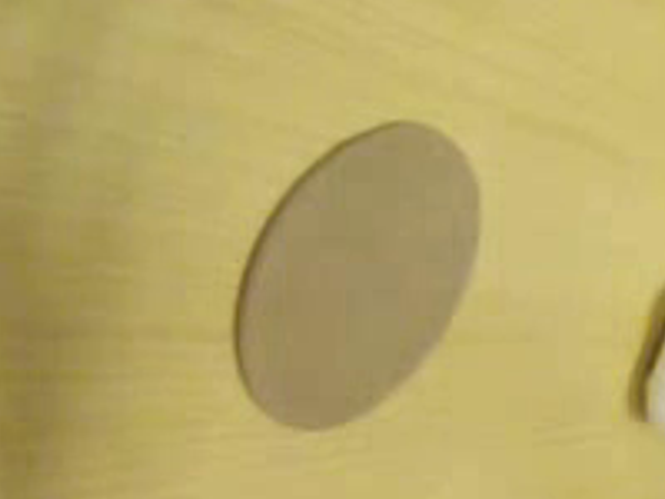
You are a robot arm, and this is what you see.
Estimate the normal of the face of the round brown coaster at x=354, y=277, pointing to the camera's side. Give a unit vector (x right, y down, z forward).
x=0.67, y=0.36, z=-0.65
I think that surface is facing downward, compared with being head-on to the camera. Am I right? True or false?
true
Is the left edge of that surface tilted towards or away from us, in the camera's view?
towards
